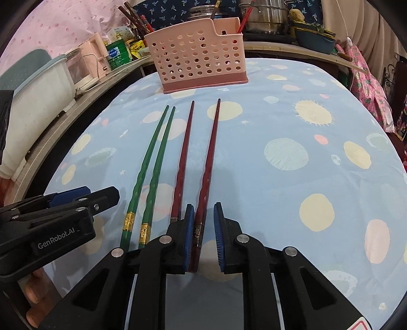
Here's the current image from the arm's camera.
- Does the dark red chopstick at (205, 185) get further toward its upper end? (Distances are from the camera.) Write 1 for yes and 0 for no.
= 1
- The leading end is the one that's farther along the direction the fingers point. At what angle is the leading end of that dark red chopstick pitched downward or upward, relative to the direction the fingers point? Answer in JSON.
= {"direction": "up", "degrees": 39}
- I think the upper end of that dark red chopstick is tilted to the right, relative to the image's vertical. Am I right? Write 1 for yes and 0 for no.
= 1
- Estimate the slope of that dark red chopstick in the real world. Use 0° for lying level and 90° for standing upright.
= 0 degrees
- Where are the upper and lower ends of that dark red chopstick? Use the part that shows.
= (219, 98) and (191, 272)
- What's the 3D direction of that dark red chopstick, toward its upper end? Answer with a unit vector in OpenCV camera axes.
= (0.14, -0.77, 0.62)
